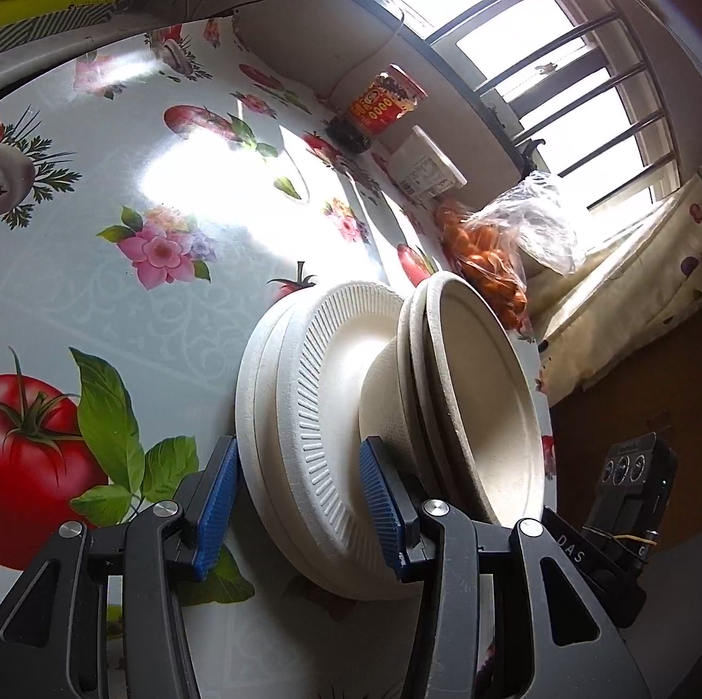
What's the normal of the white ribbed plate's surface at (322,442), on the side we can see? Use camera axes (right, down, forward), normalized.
[0.76, -0.38, -0.53]
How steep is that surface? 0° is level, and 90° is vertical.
5 degrees
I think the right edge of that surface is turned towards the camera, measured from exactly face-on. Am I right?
no
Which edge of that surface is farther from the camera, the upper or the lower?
upper
